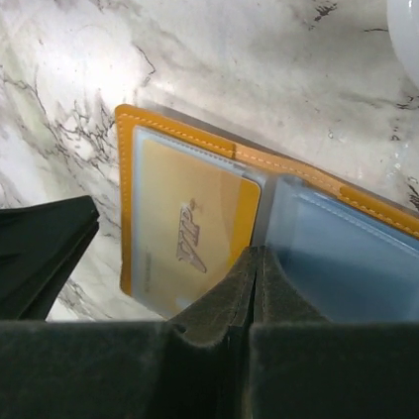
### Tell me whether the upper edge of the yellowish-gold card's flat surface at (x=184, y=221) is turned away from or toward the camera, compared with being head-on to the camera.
toward

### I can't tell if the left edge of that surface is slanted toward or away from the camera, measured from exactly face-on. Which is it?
away

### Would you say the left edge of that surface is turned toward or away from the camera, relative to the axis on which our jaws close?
away

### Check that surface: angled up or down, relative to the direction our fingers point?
up

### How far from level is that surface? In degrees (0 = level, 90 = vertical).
6 deg

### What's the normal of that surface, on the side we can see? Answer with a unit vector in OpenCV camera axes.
x=-0.61, y=0.35, z=-0.71

